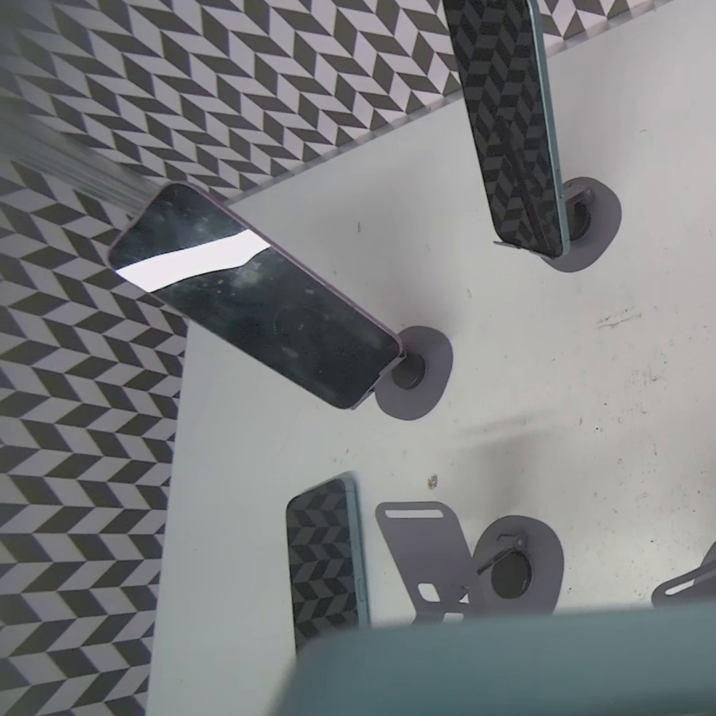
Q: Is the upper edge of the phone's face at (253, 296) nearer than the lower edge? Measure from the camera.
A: Yes.
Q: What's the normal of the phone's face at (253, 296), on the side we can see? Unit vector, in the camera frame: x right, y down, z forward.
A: (-0.18, 0.34, -0.92)
